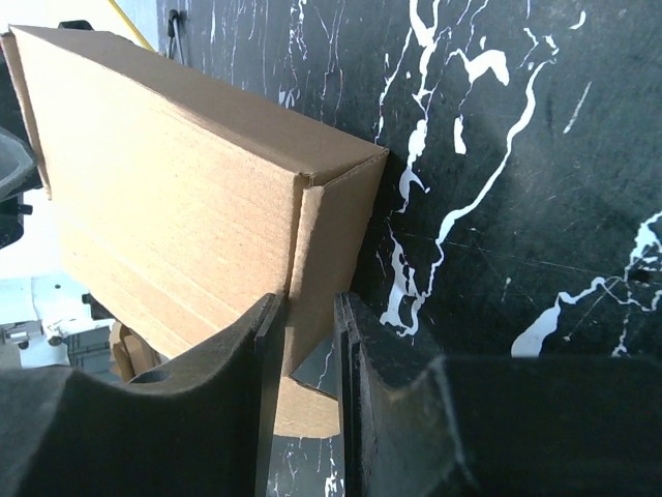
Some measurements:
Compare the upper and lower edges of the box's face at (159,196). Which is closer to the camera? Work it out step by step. Normal (right, down, forward): (-0.58, 0.35, -0.74)
Result: the upper edge
